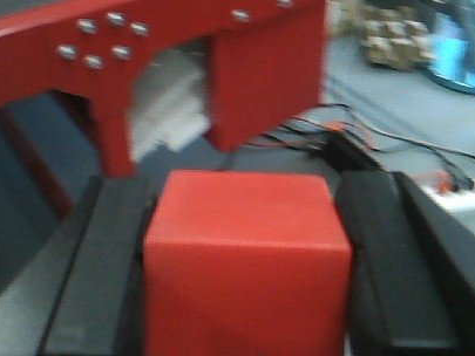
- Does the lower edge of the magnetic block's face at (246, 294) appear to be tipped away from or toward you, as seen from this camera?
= Away
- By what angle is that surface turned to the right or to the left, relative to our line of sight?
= Right by 2°
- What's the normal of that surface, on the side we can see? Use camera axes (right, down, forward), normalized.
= [0.01, 0.45, -0.89]
